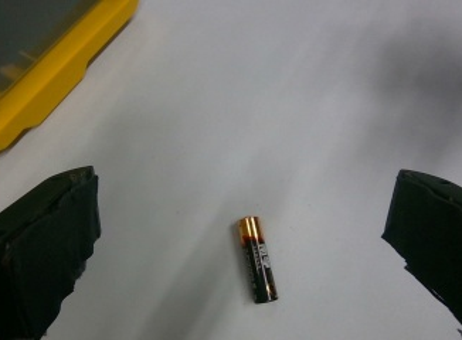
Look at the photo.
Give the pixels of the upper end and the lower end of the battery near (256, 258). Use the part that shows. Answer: (245, 217) and (268, 302)
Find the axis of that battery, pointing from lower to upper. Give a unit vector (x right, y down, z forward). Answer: x=-0.24, y=-0.91, z=0.32
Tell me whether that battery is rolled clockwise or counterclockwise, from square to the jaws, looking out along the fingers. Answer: counterclockwise
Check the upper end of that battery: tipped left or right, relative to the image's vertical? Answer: left
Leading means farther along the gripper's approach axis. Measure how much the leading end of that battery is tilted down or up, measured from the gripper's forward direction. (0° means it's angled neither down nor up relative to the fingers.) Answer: up by 51°
